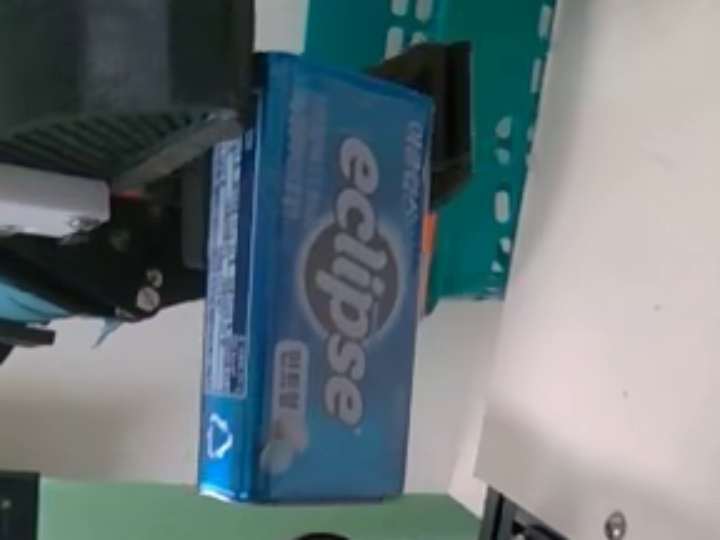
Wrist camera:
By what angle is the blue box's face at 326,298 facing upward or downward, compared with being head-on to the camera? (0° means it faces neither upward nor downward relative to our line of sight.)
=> Up by 2°
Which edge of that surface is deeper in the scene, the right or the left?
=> Right
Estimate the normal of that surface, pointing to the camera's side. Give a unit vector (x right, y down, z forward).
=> [0.50, -0.05, -0.86]
